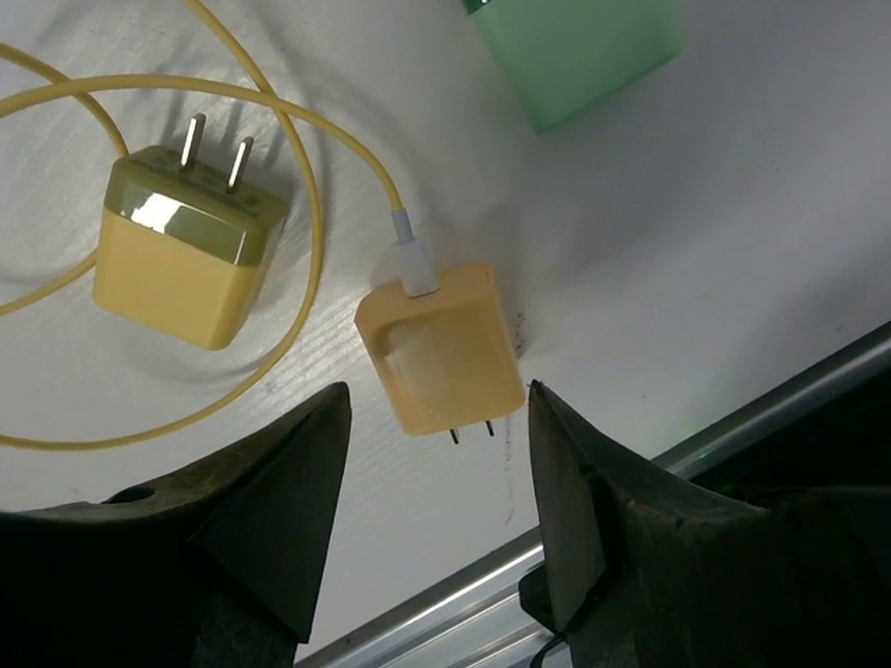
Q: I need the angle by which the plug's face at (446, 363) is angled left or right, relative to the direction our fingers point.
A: left by 1 degree
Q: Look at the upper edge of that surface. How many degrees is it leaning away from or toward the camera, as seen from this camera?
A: toward by 30 degrees
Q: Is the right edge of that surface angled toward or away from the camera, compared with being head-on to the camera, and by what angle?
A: toward by 3 degrees
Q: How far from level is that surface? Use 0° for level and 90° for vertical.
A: 2 degrees
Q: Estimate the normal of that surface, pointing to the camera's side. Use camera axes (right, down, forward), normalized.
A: x=-0.04, y=0.45, z=-0.89
